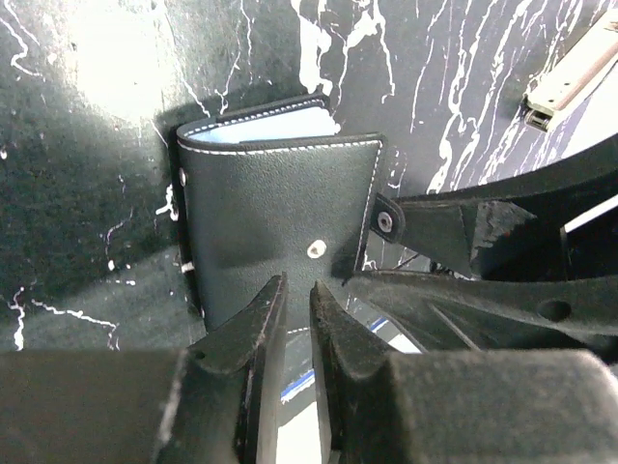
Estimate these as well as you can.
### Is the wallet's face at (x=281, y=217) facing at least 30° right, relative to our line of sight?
No.

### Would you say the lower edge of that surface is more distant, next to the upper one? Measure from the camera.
Yes.

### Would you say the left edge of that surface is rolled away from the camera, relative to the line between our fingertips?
No.

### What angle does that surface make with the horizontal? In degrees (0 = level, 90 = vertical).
24°.

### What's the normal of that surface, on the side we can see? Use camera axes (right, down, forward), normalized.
(0.31, 0.60, -0.73)

